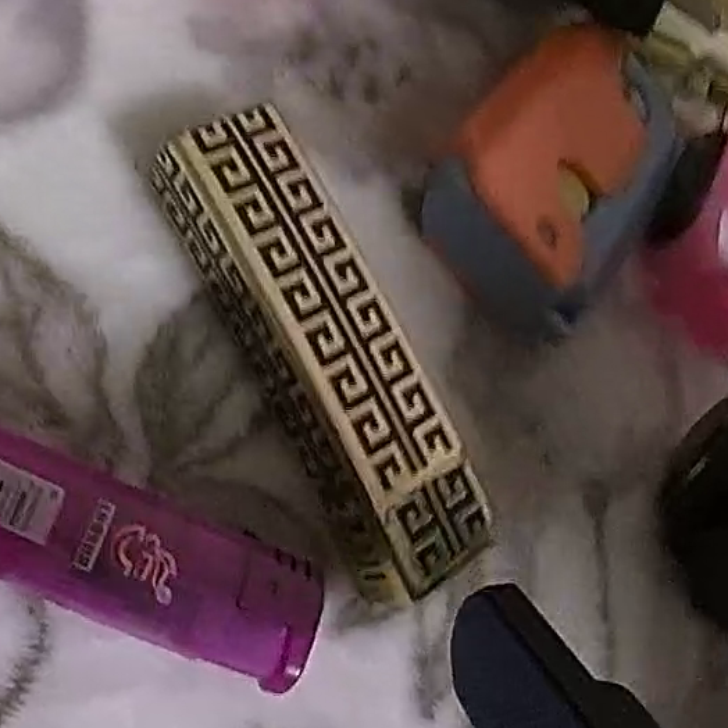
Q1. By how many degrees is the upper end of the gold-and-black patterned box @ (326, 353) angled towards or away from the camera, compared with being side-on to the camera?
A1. away by 2 degrees

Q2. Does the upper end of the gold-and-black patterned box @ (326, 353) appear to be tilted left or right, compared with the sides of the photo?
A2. left

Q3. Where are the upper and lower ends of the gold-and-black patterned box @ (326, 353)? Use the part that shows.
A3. (200, 123) and (439, 588)

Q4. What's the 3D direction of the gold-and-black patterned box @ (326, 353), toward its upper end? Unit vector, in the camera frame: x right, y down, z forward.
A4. [-0.46, -0.89, 0.00]

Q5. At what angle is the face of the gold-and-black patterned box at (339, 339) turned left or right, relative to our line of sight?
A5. right by 28 degrees

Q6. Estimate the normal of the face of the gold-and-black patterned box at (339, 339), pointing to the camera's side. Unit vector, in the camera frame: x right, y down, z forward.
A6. [0.48, -0.24, -0.84]

